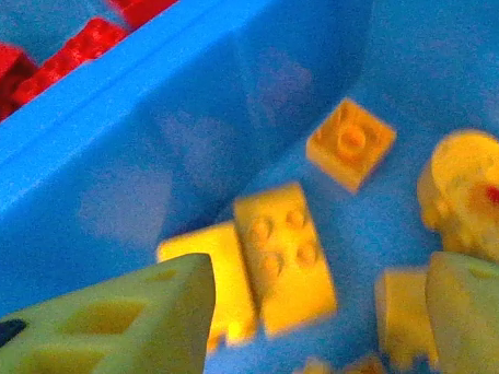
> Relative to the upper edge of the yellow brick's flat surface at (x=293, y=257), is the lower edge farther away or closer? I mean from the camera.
Closer.
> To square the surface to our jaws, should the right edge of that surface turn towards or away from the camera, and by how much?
Turn it towards the camera by 4°.
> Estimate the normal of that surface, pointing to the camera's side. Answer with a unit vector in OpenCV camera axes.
x=-0.07, y=-0.32, z=-0.95
